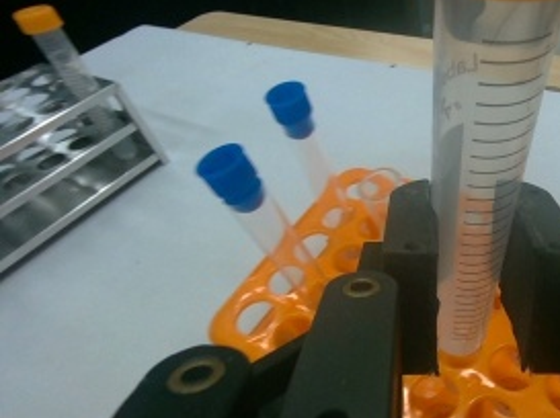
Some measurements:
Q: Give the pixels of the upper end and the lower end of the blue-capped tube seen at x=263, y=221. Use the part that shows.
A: x=212, y=151 and x=312, y=286
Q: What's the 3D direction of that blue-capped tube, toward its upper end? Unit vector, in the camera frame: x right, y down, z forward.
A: x=-0.41, y=-0.64, z=-0.65
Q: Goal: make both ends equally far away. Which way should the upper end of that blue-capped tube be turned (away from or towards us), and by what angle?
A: turn it 42° away from us
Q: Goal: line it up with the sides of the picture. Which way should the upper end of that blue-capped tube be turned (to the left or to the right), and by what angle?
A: turn it 36° right
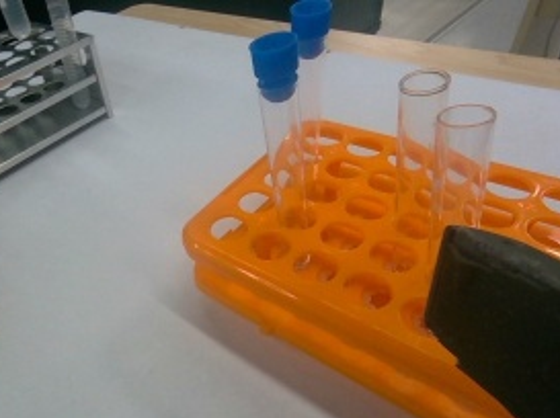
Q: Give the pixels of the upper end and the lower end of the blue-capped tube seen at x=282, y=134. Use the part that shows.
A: x=269, y=33 and x=294, y=228
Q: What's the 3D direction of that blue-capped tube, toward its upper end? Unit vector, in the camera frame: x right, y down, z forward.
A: x=-0.11, y=-0.71, z=-0.69
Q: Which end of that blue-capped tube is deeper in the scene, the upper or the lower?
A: lower
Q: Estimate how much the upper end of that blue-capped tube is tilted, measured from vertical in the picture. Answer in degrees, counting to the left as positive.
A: 7
